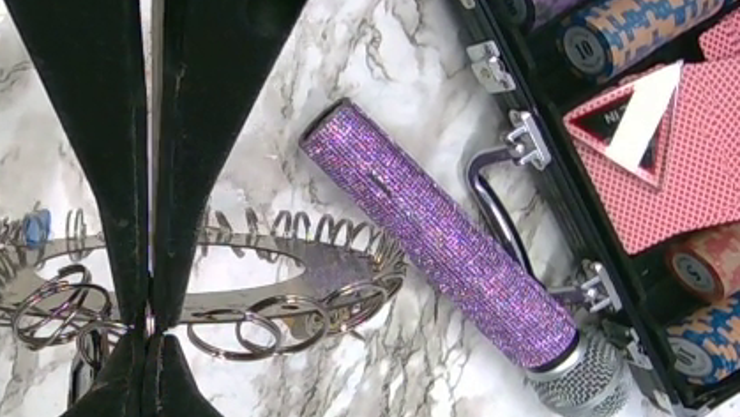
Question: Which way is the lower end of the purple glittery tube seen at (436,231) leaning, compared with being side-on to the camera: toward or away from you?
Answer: Away from me.

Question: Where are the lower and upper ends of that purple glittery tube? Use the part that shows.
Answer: (562,358) and (321,116)

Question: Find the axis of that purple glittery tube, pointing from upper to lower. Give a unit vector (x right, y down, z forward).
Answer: x=0.67, y=0.68, z=0.28

